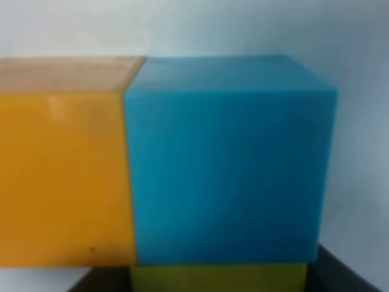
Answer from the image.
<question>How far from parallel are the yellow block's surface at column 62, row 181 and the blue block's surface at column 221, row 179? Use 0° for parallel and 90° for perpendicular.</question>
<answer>3 degrees</answer>
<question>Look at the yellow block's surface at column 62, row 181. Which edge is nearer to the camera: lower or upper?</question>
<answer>upper</answer>
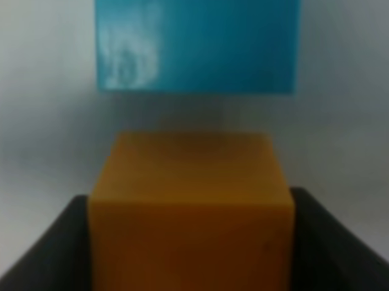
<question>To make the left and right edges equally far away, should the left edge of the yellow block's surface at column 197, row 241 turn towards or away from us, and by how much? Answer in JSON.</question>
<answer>{"turn": "none", "degrees": 0}</answer>
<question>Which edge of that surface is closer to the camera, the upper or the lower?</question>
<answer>upper</answer>
